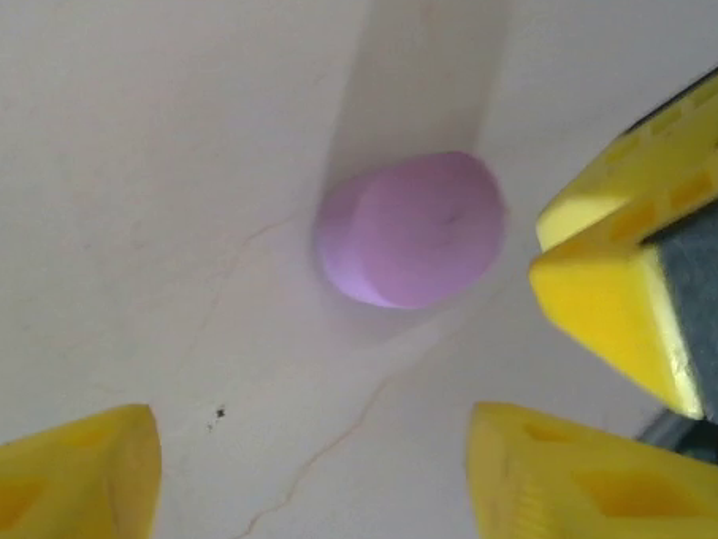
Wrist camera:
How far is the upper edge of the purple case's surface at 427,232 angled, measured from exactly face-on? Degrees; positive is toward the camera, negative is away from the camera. -4
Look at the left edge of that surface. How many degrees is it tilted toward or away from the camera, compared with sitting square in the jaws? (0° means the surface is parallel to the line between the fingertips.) Toward by 27 degrees.
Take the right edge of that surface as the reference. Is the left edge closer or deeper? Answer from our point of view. Closer.
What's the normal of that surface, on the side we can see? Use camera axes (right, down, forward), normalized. x=0.52, y=0.00, z=-0.85
